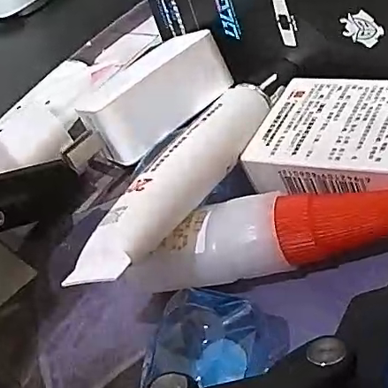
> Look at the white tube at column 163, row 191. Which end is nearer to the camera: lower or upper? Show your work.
Ends: upper column 261, row 91; lower column 75, row 296
Axis, lower to upper (right, down, forward): x=0.53, y=-0.57, z=0.62
Result: The lower end.
